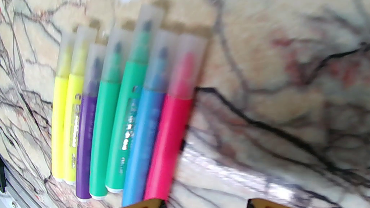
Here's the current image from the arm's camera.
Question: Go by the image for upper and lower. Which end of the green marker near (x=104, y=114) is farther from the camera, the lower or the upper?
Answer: Lower

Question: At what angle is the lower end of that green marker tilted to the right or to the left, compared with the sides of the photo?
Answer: 8 deg left

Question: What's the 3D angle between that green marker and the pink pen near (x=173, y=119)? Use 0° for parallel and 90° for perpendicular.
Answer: 2 deg

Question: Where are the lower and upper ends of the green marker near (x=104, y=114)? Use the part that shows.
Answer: (x=96, y=199) and (x=122, y=28)

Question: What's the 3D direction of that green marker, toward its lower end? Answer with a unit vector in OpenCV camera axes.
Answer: (-0.23, 0.96, 0.18)

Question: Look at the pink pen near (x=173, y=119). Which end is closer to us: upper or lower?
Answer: Upper

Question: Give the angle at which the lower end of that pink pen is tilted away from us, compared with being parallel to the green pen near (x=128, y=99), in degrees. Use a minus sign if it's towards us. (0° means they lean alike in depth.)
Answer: 2

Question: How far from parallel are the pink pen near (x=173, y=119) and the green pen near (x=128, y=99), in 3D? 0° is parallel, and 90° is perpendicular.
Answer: 2 deg

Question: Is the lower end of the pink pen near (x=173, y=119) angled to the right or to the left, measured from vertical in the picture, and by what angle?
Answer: 13 deg left

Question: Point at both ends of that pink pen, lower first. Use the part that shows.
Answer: (x=155, y=202) and (x=194, y=35)

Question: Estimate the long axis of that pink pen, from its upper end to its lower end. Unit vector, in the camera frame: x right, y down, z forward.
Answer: (-0.24, 0.95, 0.20)

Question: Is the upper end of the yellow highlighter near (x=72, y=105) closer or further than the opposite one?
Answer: Closer

